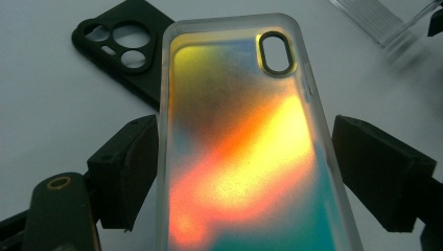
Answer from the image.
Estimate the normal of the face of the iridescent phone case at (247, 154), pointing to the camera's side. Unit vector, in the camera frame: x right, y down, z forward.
x=-0.05, y=-0.32, z=-0.94
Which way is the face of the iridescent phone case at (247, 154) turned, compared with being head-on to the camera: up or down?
Up
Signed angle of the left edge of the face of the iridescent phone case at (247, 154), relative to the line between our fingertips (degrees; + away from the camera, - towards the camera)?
3
